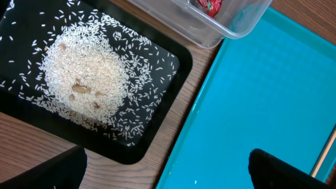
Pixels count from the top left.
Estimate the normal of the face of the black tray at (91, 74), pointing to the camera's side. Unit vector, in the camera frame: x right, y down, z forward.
x=0.14, y=0.12, z=-0.98

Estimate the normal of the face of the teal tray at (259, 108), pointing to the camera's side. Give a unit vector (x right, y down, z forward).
x=0.13, y=0.12, z=-0.98

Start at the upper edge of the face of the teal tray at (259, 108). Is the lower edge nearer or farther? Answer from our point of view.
farther

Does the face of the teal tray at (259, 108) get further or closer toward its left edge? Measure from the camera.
closer

